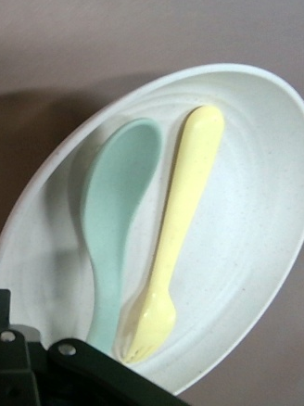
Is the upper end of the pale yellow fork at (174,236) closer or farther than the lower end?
Closer

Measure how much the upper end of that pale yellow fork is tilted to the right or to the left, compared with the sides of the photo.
14° right

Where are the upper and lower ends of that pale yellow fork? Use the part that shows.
(206,106) and (140,368)

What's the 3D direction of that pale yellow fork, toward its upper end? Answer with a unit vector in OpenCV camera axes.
(0.21, -0.95, -0.23)

